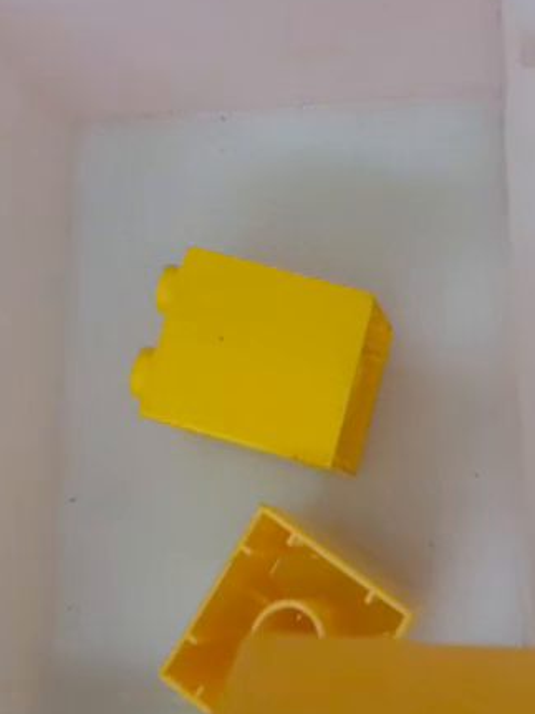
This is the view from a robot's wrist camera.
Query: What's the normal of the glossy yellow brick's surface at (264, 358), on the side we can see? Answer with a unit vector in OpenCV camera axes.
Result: x=-0.21, y=-0.17, z=-0.96
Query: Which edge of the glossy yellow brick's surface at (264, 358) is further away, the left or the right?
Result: Left
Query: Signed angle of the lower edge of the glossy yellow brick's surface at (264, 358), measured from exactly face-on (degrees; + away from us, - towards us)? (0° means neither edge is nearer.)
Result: -10
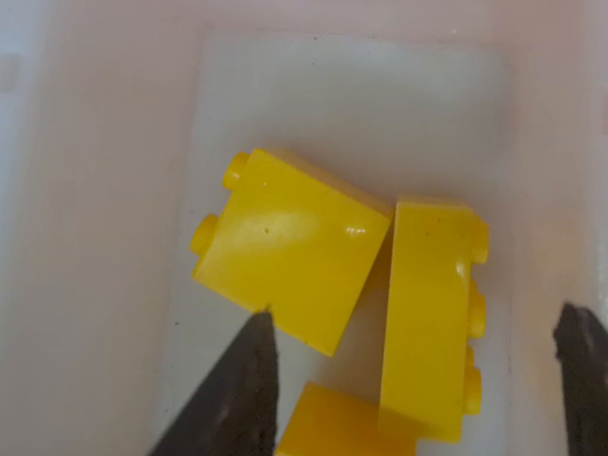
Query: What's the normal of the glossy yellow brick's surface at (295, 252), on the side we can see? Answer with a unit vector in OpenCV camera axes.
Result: x=-0.17, y=0.14, z=-0.98
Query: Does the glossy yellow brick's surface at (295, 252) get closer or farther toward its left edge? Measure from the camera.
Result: Farther
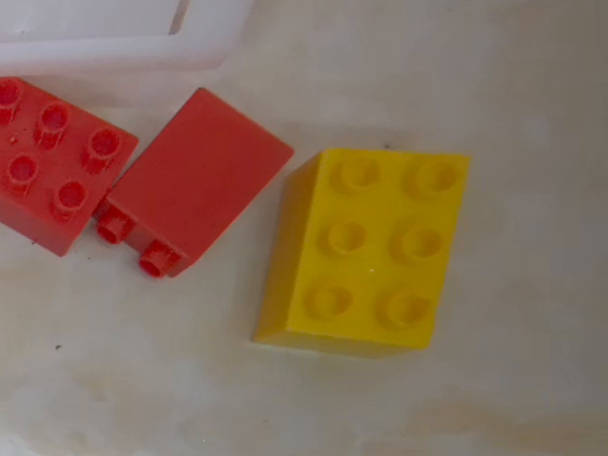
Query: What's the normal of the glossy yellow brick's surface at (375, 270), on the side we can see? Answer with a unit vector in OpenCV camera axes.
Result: x=0.43, y=-0.27, z=-0.86
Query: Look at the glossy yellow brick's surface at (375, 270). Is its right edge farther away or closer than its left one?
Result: Farther away
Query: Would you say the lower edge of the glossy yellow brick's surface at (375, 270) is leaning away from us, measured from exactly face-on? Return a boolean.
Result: False
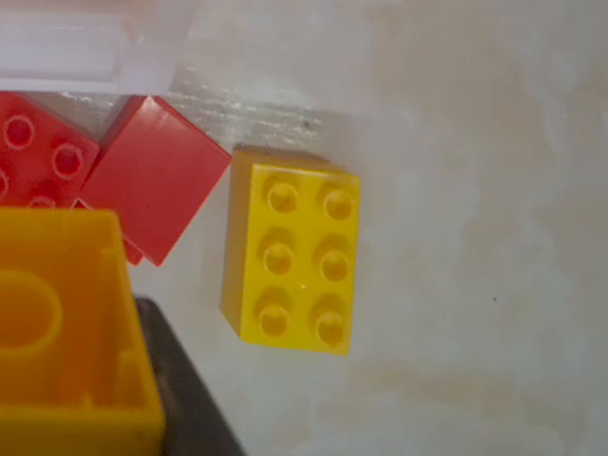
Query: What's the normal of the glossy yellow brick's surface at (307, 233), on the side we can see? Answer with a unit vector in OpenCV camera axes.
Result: x=0.38, y=0.26, z=-0.89
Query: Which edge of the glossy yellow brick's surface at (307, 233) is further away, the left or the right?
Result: Right
